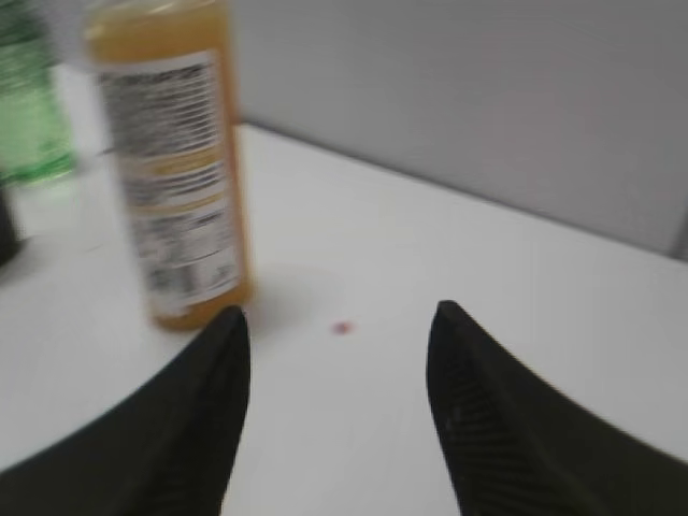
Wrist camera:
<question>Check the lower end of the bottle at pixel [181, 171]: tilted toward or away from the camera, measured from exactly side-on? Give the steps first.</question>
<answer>Ends: lower [203, 326]; upper [156, 0]
Axis, upper to lower (right, down, forward): (-0.02, 0.85, 0.53)
Result: Away from the camera.</answer>
